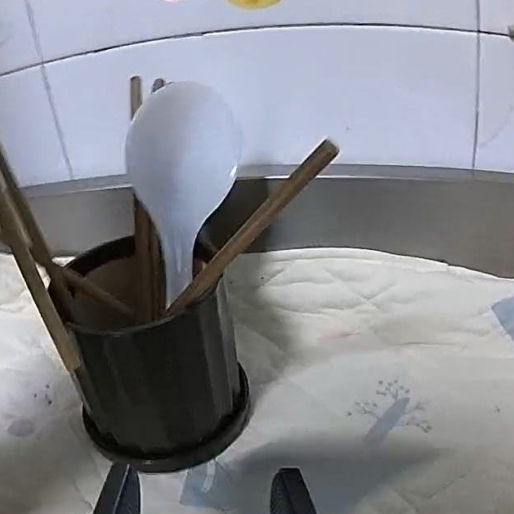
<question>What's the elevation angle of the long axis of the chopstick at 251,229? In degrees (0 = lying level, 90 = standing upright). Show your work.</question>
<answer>Ends: upper 334,144; lower 169,316
Axis, lower to upper (right, down, forward): (0.59, -0.58, -0.57)
Up: (-0.09, -0.85, -0.52)
Result: 47 degrees</answer>
